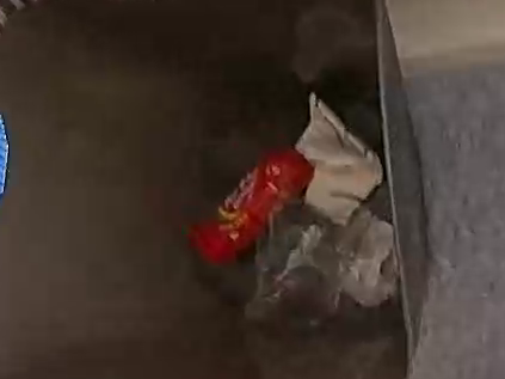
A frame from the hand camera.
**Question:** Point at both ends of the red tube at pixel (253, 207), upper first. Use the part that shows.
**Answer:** (300, 154) and (206, 260)

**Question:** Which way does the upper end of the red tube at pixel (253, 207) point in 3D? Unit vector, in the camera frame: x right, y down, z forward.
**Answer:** x=0.63, y=-0.74, z=-0.24

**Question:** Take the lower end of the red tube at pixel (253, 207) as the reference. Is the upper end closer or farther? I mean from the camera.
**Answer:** Closer.

